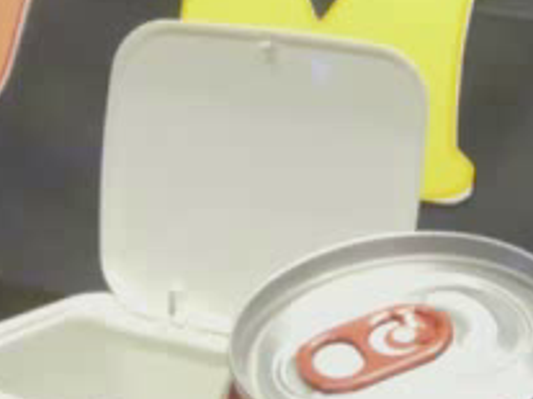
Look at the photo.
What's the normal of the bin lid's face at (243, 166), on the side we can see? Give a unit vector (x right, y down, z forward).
(-0.28, 0.20, -0.94)
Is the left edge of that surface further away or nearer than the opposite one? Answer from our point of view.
further away
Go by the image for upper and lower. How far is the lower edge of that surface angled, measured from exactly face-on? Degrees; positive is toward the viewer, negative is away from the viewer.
-9
